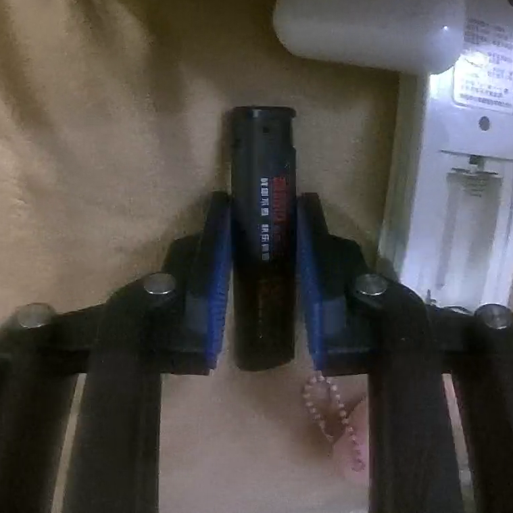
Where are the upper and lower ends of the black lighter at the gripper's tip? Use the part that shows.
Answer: <266, 107> and <262, 370>
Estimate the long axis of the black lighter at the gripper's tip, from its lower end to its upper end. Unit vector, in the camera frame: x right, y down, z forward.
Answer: [0.02, -0.98, -0.20]
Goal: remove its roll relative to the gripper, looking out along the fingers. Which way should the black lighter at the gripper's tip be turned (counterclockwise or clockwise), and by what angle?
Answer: turn it 1 deg counterclockwise
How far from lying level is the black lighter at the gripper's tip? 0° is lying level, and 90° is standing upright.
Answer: 7 deg
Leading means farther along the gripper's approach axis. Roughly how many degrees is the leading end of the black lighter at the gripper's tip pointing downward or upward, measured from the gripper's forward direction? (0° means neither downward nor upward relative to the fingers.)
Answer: 64 deg upward
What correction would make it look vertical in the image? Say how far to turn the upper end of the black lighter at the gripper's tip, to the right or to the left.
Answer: turn it 1 deg to the left
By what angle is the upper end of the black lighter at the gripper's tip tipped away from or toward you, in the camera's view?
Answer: 10 deg toward me
